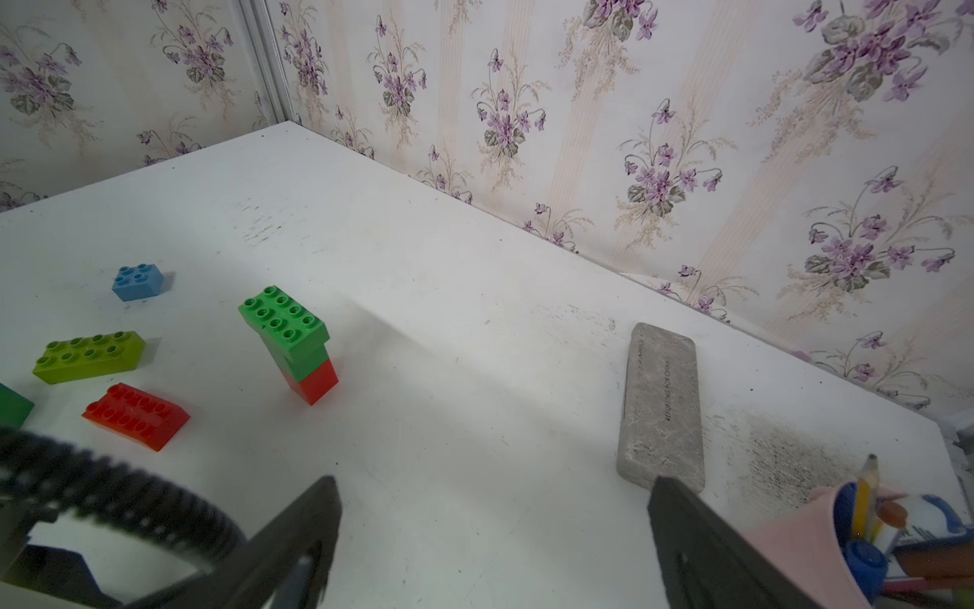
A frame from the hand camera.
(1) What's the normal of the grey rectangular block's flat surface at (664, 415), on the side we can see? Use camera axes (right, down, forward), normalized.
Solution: x=0.11, y=-0.68, z=-0.73
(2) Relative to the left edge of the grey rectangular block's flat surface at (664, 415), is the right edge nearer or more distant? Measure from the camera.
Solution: More distant
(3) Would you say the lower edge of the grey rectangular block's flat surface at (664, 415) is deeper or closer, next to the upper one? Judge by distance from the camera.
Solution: Closer
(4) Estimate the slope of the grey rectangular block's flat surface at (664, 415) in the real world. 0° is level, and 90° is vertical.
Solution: 1 degree
